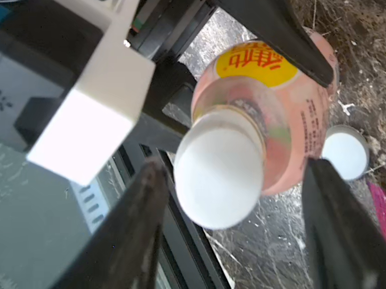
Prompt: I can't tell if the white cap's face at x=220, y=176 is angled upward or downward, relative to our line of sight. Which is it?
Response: down

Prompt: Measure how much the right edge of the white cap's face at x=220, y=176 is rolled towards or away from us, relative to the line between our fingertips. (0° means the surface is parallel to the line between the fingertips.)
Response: towards by 1 degree

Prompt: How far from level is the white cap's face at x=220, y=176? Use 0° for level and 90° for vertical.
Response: 20 degrees

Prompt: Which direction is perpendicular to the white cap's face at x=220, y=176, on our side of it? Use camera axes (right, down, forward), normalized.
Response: [-0.15, 0.22, -0.97]

